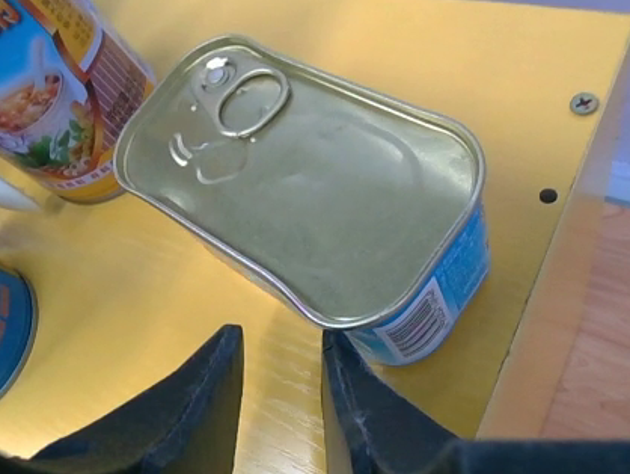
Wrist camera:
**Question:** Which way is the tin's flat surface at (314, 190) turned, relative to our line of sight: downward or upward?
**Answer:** upward

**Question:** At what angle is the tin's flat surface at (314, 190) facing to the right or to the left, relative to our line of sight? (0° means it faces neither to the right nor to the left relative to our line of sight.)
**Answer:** 21 degrees to the left

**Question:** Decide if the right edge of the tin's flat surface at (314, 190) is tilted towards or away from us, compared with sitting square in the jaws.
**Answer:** towards us

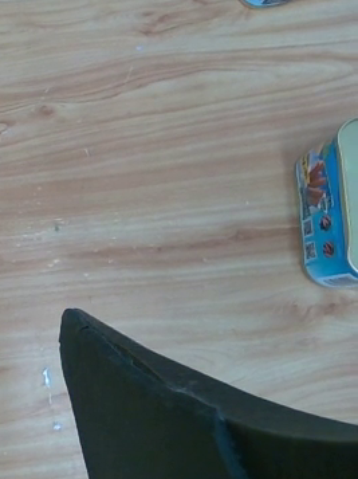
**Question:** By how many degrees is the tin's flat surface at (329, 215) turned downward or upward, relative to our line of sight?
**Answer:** 3 degrees upward

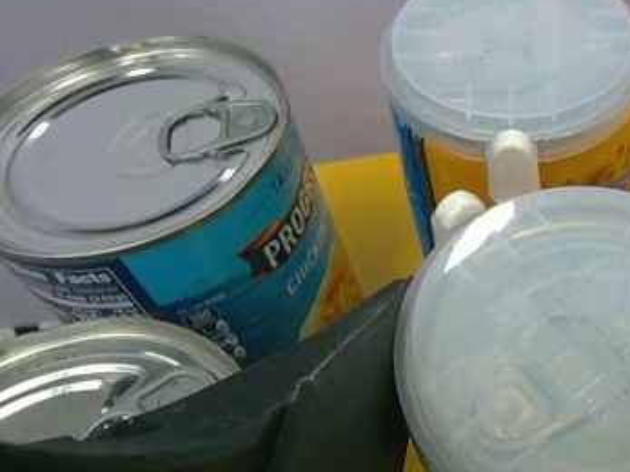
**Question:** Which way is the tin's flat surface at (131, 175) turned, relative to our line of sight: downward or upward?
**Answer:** upward

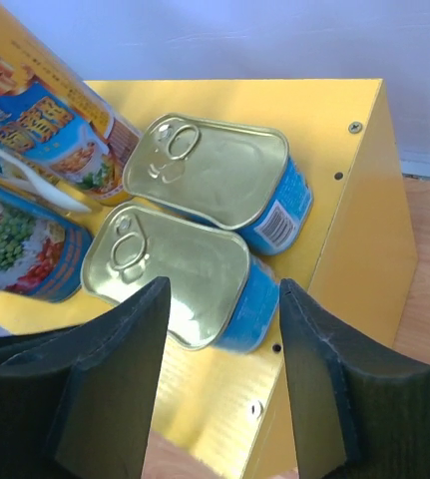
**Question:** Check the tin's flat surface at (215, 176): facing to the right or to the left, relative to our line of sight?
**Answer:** to the left

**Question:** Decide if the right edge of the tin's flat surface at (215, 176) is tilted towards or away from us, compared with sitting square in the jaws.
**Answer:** towards us

